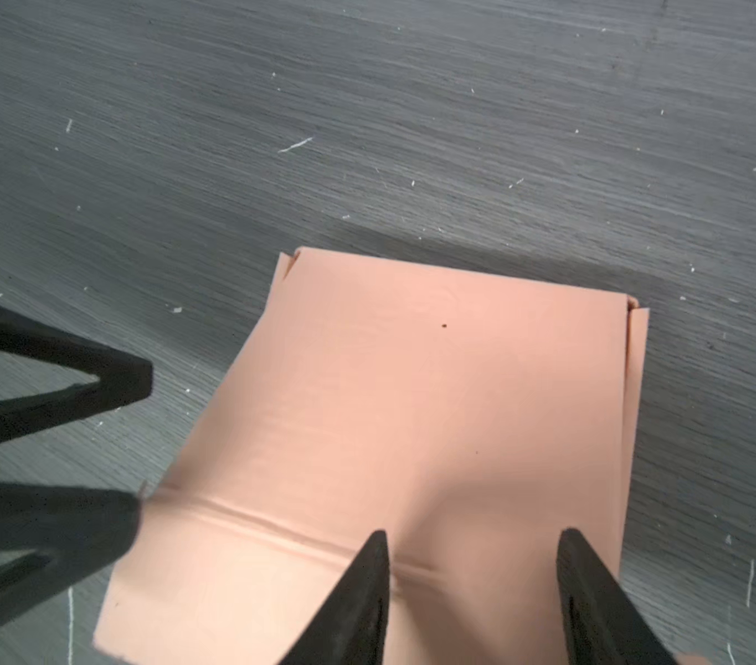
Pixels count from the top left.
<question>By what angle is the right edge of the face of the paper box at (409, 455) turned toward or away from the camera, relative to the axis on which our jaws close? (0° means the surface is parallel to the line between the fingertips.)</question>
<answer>5° toward the camera</answer>
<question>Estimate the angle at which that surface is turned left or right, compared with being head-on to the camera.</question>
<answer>14° left</answer>
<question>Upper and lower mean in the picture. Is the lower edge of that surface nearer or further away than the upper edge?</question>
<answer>Nearer</answer>
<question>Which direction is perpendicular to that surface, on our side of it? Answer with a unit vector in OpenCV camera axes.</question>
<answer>[-0.29, -0.51, -0.81]</answer>
